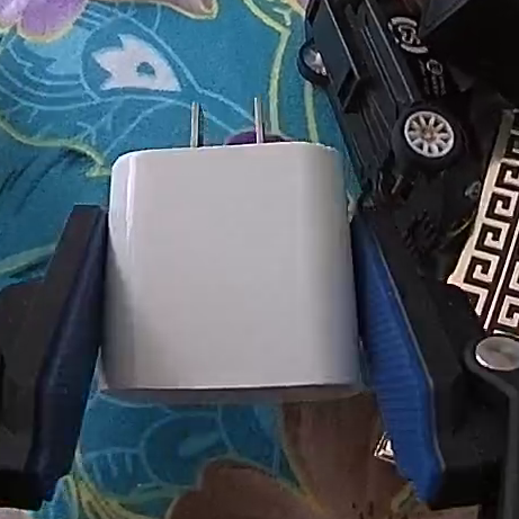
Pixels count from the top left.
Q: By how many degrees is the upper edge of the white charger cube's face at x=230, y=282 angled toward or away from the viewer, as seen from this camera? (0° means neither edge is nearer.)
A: away by 14°
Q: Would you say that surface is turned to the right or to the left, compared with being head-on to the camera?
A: left
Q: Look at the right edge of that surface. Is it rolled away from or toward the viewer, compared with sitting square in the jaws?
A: toward
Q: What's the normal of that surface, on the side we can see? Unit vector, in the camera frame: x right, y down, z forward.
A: (-0.10, -0.27, -0.96)
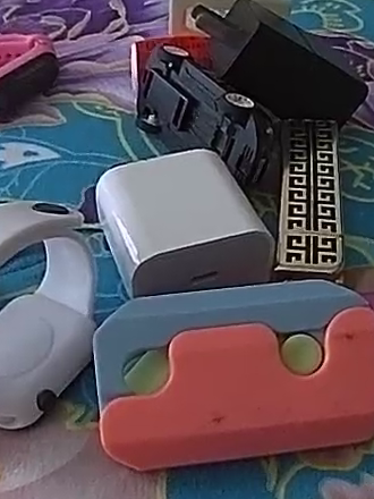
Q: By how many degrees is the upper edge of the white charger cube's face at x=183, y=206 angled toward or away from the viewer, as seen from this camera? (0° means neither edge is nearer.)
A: away by 48°
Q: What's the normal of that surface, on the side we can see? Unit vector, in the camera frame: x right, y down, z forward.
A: (-0.03, -0.71, -0.71)
